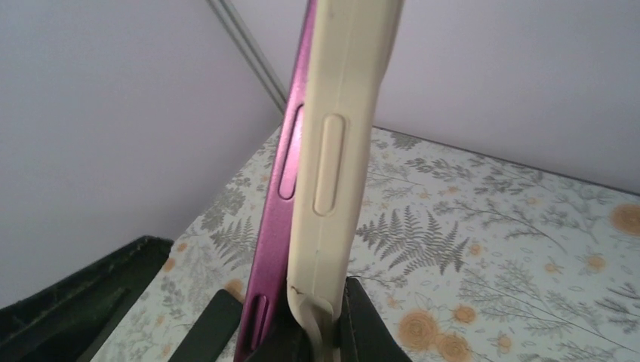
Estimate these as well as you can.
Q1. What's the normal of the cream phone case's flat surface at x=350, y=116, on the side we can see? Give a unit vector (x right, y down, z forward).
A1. [-0.01, 0.31, -0.95]

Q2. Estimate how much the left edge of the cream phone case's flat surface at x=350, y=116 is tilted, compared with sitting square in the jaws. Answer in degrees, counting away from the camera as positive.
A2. -2

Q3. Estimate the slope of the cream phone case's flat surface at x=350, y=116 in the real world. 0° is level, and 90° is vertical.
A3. 61 deg.

